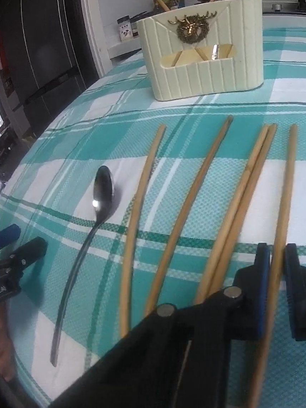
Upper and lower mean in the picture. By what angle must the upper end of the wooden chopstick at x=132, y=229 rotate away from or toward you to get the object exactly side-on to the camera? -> turn it 36° toward me
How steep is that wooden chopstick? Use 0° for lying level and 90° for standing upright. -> 1°
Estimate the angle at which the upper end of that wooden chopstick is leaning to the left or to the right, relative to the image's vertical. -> 10° right
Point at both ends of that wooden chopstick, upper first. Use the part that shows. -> x=163, y=124 and x=124, y=337
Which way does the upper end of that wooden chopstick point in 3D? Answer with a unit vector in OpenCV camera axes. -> (0.17, -0.80, 0.58)
